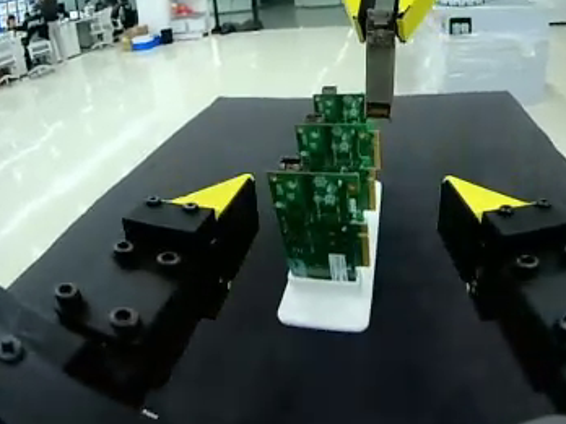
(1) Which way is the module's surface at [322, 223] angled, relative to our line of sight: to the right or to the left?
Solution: To the left.
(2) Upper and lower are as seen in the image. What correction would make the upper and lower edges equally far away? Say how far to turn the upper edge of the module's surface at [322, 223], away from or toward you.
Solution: Turn it 42° away from me.
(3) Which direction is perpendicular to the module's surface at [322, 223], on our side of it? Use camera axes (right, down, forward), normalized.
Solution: [-0.25, 0.63, -0.73]
